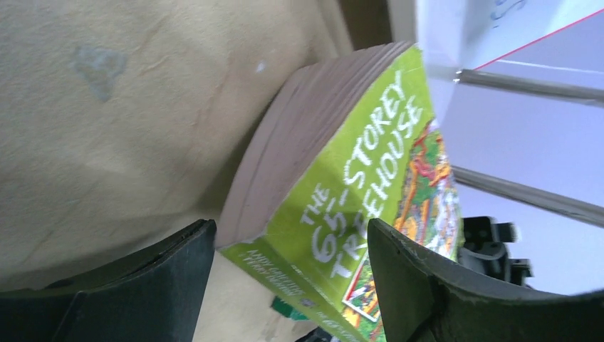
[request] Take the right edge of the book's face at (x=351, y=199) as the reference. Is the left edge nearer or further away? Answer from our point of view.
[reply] nearer
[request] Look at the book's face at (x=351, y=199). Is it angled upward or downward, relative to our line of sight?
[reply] down
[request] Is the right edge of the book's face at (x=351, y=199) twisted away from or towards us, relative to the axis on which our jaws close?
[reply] away
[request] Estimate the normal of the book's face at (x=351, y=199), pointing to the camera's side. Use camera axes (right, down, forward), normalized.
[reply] (0.64, 0.11, -0.76)
